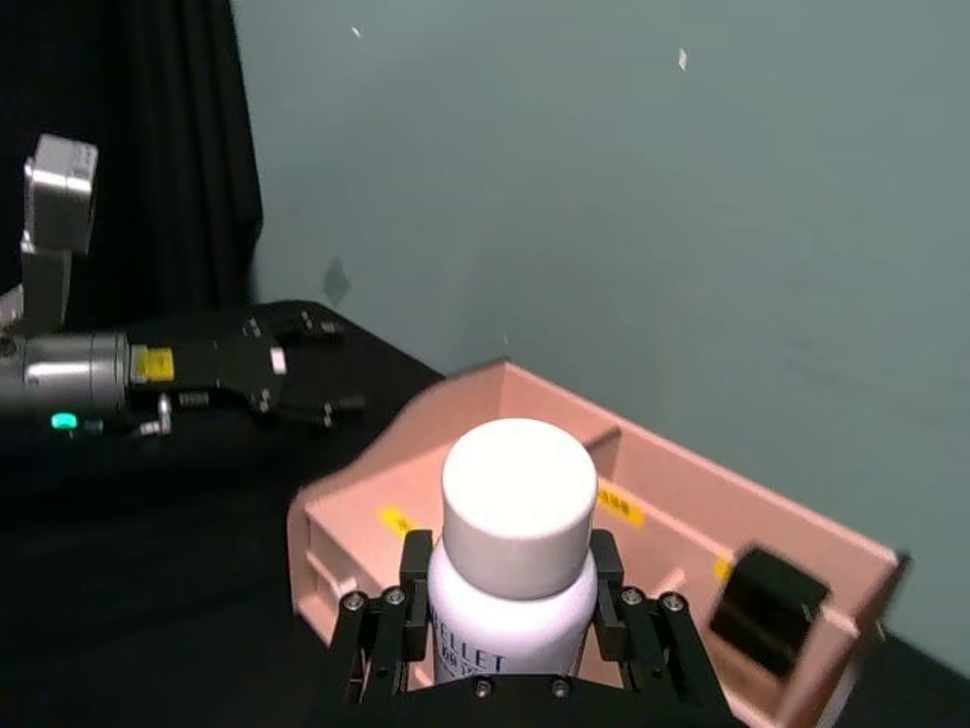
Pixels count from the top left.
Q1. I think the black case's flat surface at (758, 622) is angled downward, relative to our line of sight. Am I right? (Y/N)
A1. Y

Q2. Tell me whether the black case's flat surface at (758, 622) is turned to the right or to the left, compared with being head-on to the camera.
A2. left

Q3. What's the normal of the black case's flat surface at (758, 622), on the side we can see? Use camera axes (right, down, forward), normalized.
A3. (-0.70, 0.23, -0.67)

